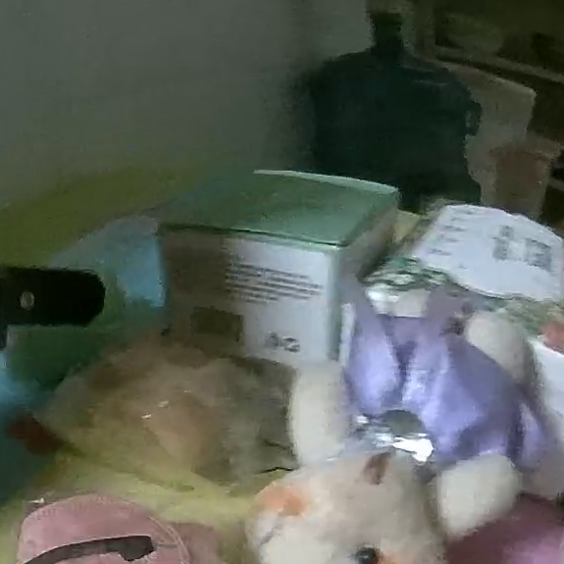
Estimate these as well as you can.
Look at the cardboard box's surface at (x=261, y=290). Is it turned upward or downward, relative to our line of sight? Down.
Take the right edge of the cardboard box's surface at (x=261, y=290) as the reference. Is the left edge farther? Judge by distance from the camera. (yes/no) Yes.
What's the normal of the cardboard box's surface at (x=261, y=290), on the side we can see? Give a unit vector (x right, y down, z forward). (-0.39, 0.32, -0.87)
